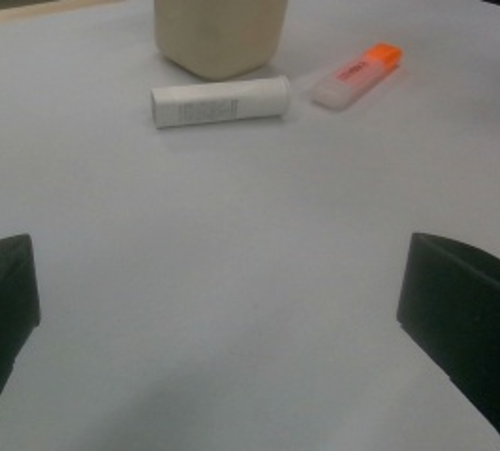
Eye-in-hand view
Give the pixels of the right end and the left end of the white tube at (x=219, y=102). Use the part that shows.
(x=288, y=95) and (x=153, y=110)

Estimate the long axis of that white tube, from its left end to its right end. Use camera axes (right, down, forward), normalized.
[0.95, -0.15, 0.29]

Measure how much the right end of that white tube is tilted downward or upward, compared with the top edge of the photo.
6 deg up

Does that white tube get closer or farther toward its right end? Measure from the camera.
farther

